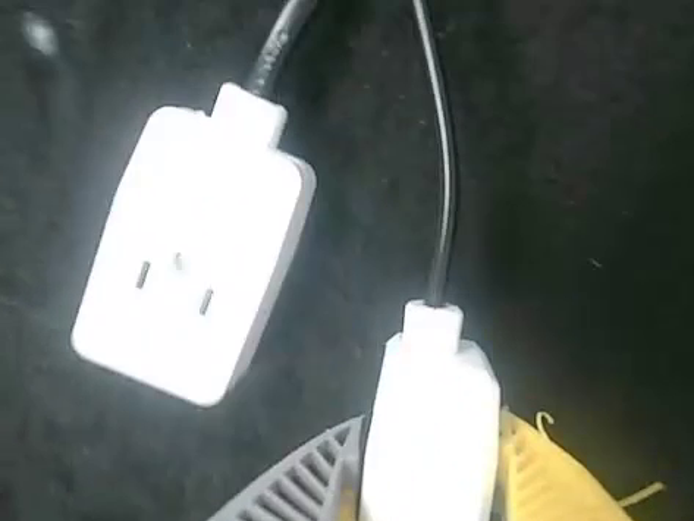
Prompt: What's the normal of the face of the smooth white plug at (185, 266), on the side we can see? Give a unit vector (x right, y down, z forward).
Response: [-0.09, 0.11, -0.99]

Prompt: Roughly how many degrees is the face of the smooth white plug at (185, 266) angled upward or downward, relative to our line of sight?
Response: downward by 8°

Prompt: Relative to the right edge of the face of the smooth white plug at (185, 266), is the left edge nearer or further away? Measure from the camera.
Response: further away

